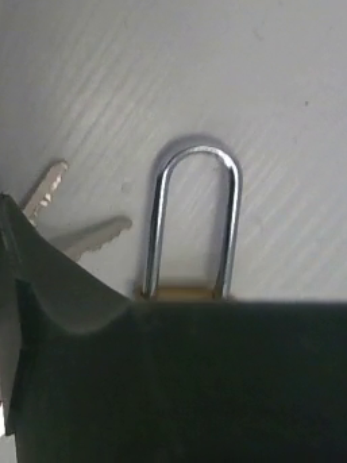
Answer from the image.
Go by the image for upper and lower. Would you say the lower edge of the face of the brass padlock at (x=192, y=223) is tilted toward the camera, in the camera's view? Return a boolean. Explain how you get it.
Normal (right, down, forward): x=0.31, y=0.41, z=-0.86
Result: False
